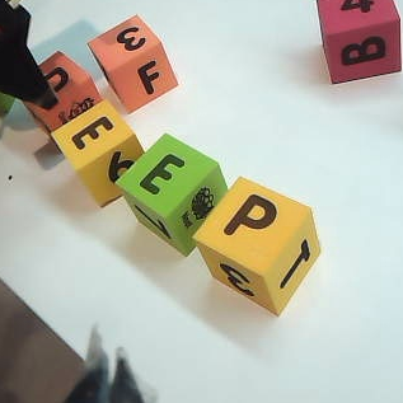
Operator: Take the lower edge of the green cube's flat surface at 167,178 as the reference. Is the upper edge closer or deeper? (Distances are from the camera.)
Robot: deeper
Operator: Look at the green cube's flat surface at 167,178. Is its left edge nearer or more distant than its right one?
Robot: more distant
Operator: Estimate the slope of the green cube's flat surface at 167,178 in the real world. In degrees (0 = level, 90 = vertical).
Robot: 0 degrees
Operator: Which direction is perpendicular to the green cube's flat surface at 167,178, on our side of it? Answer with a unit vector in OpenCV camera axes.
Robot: (-0.24, -0.56, -0.79)
